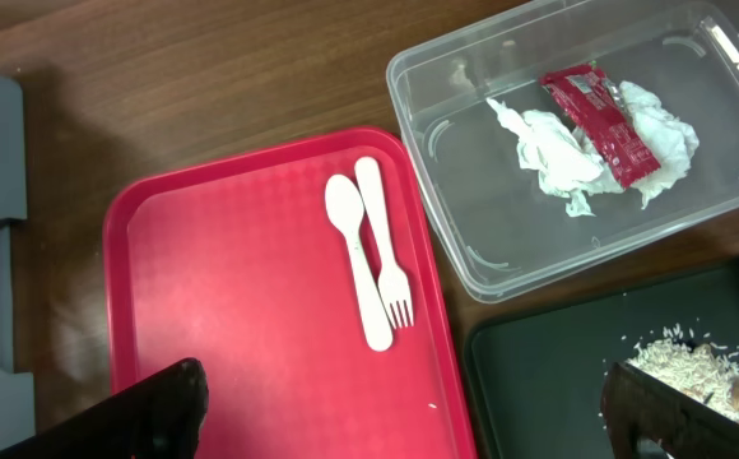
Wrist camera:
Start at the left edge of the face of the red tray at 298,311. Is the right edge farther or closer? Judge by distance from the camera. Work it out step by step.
Normal (right, down, forward): [-0.18, -0.19, -0.96]
Result: Closer.
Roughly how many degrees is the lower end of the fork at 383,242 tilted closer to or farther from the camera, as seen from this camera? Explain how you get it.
Ends: lower 404,327; upper 364,157
Axis, upper to lower (right, down, forward): [0.22, 0.95, -0.23]
Result: Closer to the camera by 12 deg.
